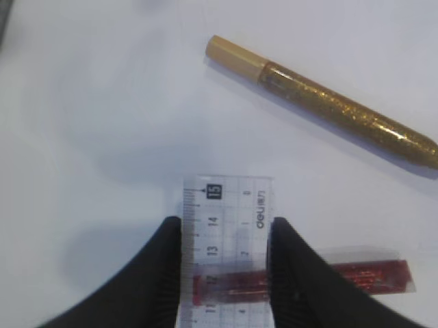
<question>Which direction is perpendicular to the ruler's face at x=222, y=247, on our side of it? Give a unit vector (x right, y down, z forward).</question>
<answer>x=-0.03, y=0.06, z=-1.00</answer>
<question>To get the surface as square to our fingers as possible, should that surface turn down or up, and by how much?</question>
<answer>turn it down by 19 deg</answer>
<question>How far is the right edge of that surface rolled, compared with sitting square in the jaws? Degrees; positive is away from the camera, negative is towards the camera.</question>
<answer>-1</answer>
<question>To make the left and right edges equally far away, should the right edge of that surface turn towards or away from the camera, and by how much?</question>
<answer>turn it away from the camera by 1 deg</answer>
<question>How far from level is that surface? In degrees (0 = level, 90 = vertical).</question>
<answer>11 deg</answer>
